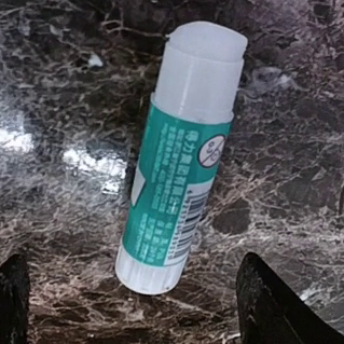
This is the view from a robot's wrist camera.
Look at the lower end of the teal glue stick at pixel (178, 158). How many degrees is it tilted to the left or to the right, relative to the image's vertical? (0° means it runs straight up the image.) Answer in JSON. {"direction": "left", "degrees": 15}
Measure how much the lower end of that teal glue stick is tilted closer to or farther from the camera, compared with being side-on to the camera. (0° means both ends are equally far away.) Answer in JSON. {"direction": "farther", "degrees": 30}
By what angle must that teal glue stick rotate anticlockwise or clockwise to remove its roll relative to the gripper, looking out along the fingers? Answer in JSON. {"turn": "anticlockwise", "degrees": 11}
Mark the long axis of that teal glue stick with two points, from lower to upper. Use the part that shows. (140, 292) and (210, 23)
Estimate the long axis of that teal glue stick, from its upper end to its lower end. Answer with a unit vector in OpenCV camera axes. [-0.22, 0.85, 0.47]
